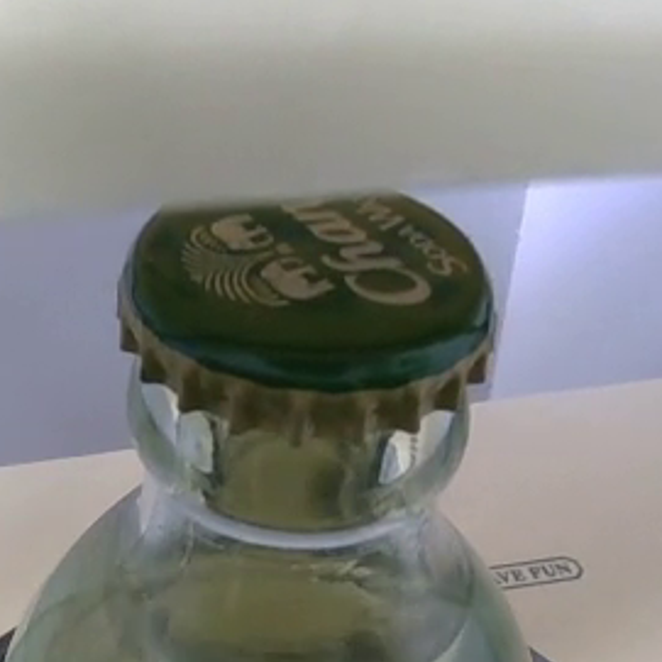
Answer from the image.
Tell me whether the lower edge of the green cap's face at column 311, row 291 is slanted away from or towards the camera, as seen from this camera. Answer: Towards.
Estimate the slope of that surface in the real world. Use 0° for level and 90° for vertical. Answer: 9 deg.
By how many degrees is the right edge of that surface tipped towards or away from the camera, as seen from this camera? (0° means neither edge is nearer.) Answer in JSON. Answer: {"direction": "away", "degrees": 5}
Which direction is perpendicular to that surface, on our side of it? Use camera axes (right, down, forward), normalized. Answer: (0.07, -0.78, -0.62)
